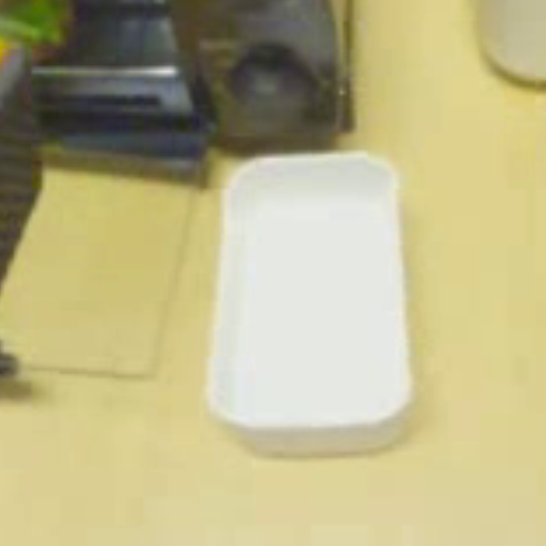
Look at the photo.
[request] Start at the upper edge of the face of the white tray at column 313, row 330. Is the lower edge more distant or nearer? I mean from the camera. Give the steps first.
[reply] Normal (right, down, forward): [-0.18, -0.53, -0.83]
Result: nearer
